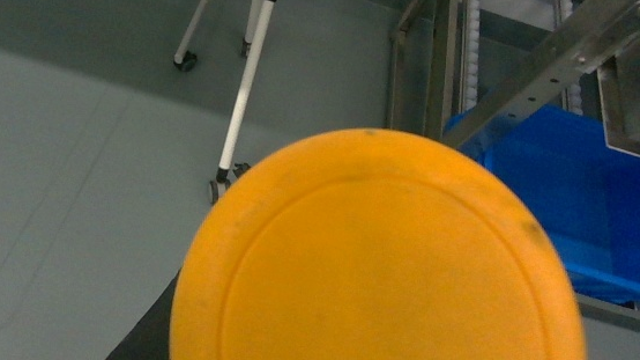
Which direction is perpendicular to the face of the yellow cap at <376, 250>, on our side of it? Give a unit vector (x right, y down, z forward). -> [0.05, -0.23, -0.97]
